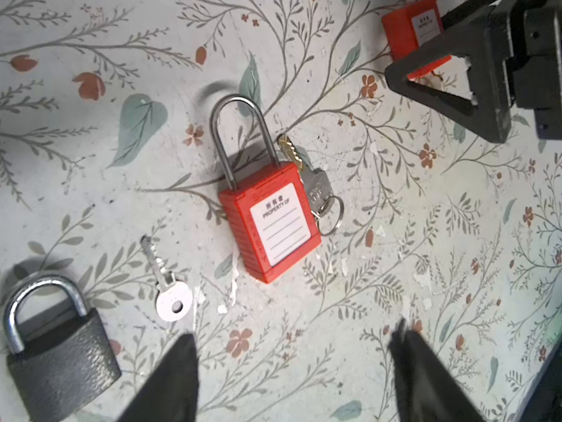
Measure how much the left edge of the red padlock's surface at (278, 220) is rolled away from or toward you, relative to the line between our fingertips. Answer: 34 degrees toward
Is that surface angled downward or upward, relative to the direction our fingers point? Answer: up
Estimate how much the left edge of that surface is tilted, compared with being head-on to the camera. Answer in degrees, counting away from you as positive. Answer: -33
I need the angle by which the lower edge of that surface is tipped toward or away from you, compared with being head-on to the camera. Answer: 9 degrees away
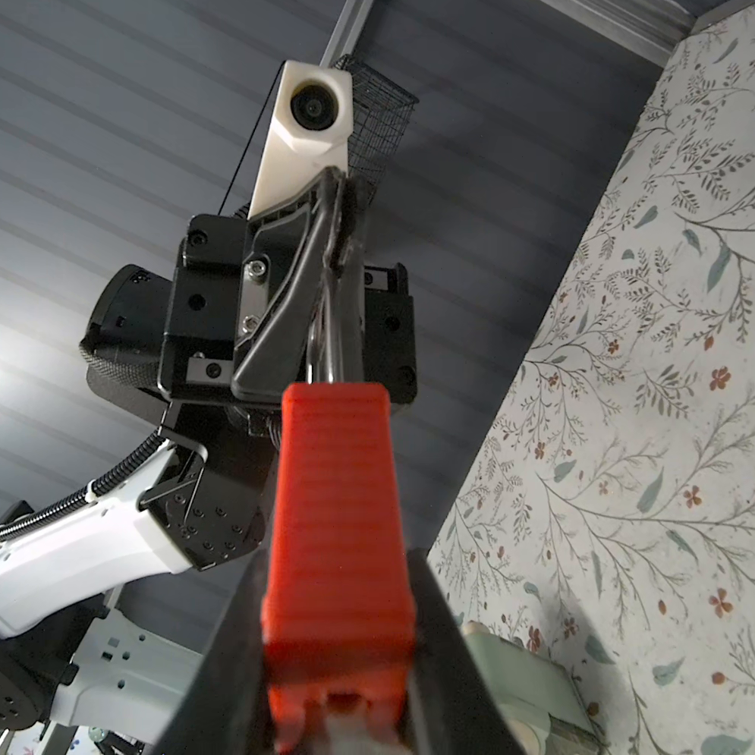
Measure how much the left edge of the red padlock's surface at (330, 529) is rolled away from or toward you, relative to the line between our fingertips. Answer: 1 degree toward
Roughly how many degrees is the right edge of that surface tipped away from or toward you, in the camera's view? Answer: 1 degree away
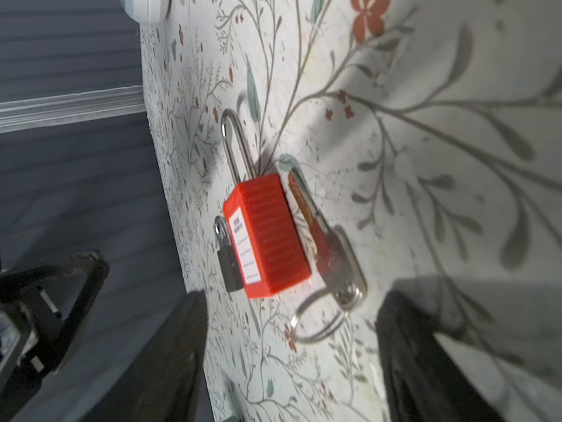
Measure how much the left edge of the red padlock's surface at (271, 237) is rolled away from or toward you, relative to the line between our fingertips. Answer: 14 degrees toward
